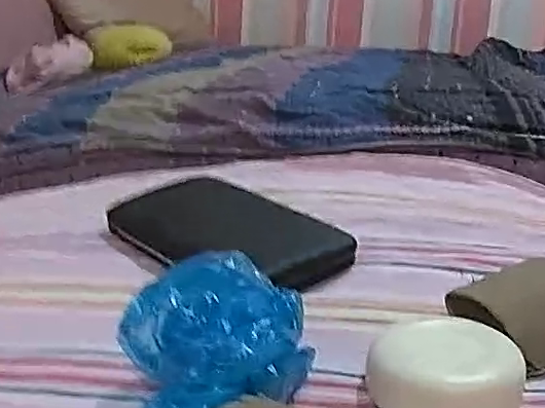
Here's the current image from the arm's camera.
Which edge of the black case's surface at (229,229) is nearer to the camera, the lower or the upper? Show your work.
Normal (right, down, forward): [-0.05, -0.91, -0.41]
Result: The lower edge
